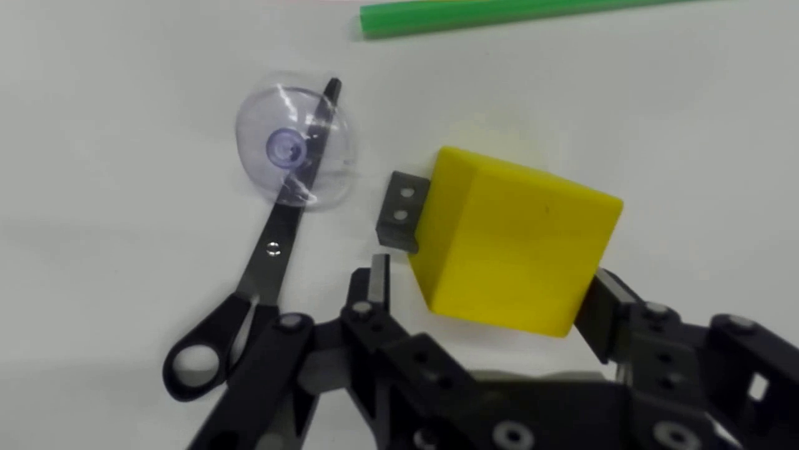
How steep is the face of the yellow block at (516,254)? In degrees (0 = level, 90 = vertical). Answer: 6 degrees
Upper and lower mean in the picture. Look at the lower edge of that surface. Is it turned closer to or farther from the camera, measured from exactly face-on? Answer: farther
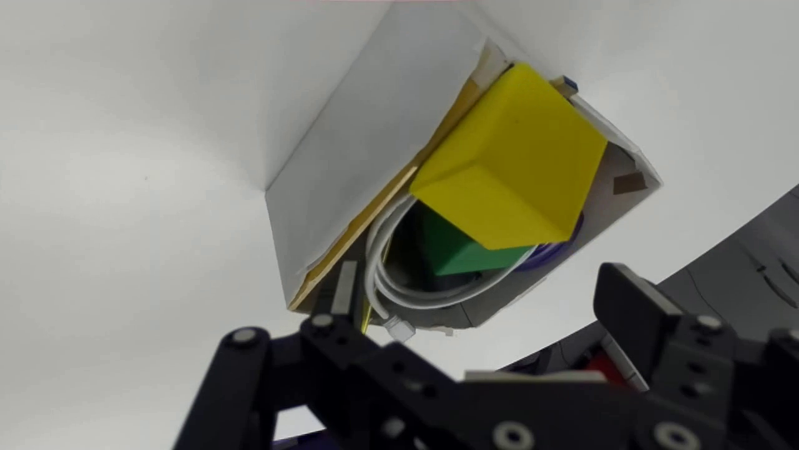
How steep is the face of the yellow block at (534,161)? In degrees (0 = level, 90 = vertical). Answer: 55 degrees
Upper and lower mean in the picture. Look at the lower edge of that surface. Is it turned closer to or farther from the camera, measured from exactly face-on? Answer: closer
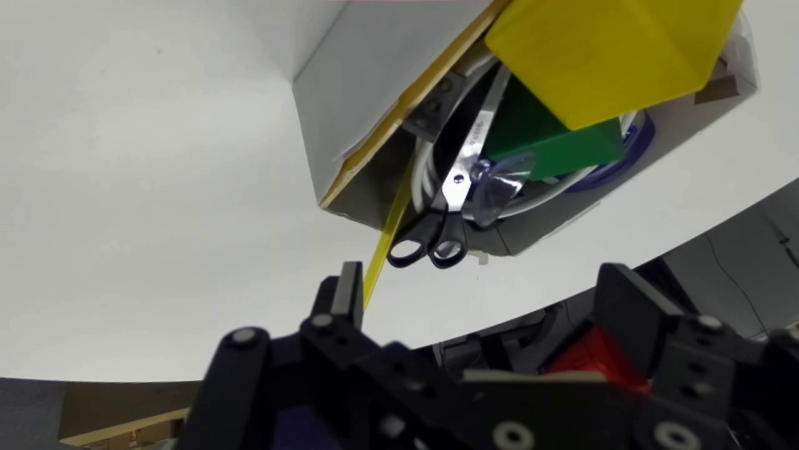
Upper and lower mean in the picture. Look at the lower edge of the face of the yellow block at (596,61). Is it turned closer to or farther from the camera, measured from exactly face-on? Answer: farther
